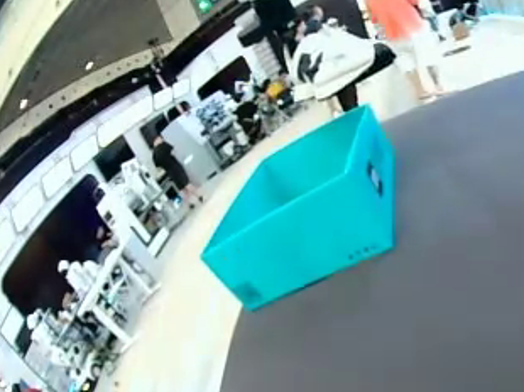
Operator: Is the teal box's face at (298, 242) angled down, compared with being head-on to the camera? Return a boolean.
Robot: true
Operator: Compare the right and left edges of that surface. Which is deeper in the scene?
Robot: left
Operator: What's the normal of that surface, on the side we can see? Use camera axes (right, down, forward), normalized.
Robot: x=-0.26, y=0.51, z=-0.82
